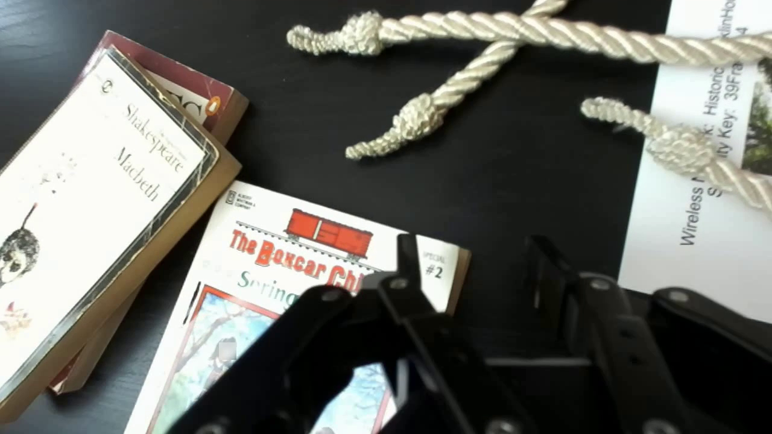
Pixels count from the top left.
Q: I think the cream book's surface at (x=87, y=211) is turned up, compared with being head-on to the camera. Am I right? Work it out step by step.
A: Normal (right, down, forward): (-0.27, -0.18, -0.94)
Result: Yes.
